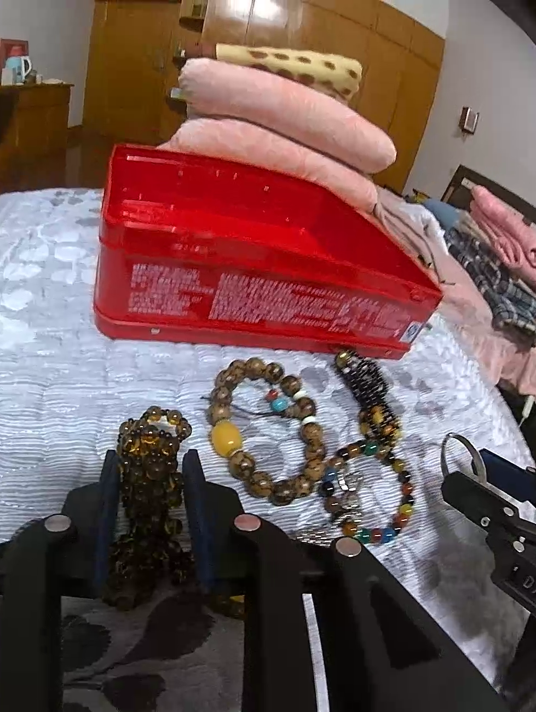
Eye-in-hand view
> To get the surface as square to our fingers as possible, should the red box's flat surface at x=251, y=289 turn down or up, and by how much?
Turn it up by 33 degrees
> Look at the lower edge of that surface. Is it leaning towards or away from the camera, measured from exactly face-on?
Away from the camera
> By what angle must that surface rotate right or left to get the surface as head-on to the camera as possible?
Turn it left by 20 degrees
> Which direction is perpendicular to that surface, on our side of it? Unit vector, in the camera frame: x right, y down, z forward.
(0.29, 0.71, -0.64)
